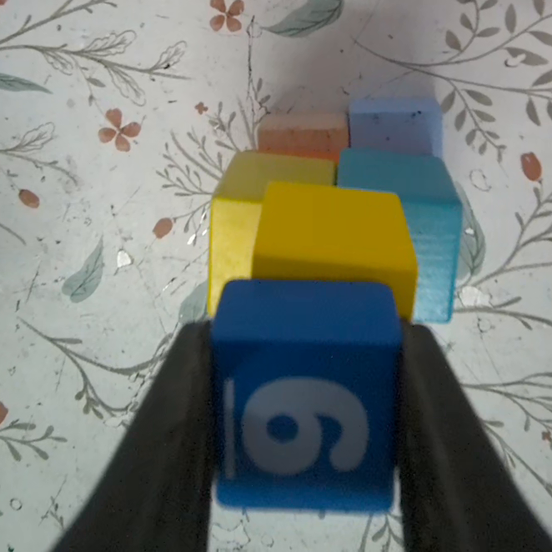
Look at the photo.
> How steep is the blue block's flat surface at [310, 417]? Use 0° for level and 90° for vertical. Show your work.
Normal (right, down, forward): x=-0.06, y=0.44, z=-0.90
Up: x=-0.12, y=0.50, z=-0.86
Result: 5 deg
